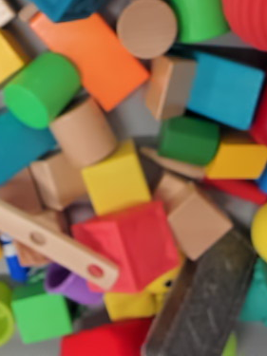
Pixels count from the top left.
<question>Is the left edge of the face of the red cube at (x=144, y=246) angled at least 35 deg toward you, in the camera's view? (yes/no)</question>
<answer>Yes.</answer>
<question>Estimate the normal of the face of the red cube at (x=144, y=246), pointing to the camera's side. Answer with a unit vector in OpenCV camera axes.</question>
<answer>[0.70, -0.13, -0.70]</answer>
